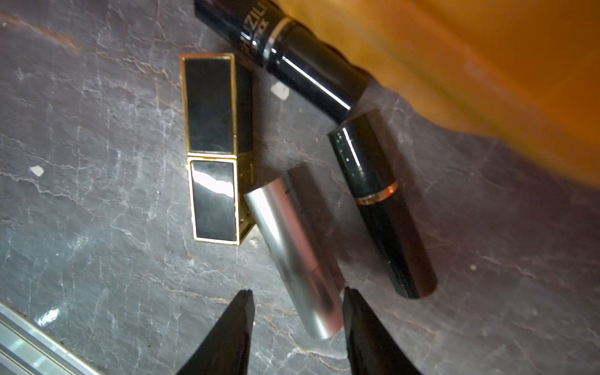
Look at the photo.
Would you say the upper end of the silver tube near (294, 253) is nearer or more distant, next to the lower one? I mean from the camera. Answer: Nearer.
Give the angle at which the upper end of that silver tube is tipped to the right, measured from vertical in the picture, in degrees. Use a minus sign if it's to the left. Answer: -27
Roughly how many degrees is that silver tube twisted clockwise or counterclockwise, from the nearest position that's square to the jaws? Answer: 28° CCW.
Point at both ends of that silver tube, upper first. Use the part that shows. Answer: (260, 185) and (335, 334)
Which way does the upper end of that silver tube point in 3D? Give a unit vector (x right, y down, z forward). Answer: [-0.44, -0.88, -0.18]
